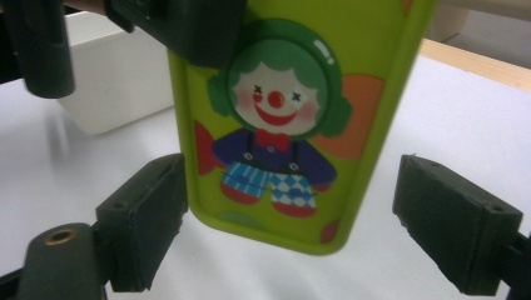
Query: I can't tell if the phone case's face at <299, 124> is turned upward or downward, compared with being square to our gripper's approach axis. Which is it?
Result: down
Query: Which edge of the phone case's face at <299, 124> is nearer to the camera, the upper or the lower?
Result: upper
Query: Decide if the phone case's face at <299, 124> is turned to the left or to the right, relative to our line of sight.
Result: left
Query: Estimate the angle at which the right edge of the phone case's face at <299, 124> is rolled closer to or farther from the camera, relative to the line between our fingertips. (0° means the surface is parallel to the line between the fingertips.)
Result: 16 deg closer
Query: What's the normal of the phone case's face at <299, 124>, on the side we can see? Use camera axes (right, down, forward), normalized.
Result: [-0.27, 0.51, -0.82]
